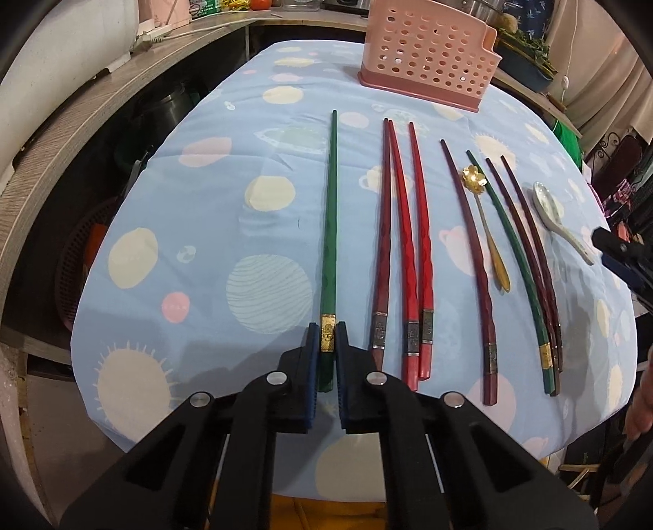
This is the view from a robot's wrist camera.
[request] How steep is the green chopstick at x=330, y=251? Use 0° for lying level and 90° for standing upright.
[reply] 0°
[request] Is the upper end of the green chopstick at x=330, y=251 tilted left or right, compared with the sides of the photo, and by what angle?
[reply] Right by 2°
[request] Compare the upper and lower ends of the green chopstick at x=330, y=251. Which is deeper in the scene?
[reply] The upper end
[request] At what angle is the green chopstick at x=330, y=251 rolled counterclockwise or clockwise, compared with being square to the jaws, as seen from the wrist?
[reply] Clockwise by 2°
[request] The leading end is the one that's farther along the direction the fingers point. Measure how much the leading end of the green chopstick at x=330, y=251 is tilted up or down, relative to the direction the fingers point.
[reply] Up by 48°
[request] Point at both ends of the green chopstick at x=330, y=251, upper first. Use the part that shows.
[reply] x=334, y=110 and x=325, y=392
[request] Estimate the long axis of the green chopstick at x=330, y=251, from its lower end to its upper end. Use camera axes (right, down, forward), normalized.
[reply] (0.03, -0.90, 0.44)
